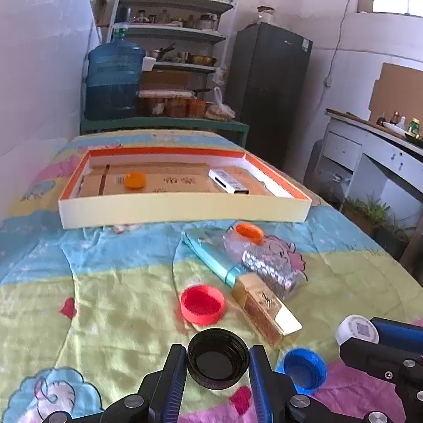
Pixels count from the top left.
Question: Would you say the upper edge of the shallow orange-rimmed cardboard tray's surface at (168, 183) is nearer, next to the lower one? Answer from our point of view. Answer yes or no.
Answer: No

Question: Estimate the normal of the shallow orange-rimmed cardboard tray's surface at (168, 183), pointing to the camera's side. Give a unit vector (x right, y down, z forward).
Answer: [0.13, -0.91, -0.39]

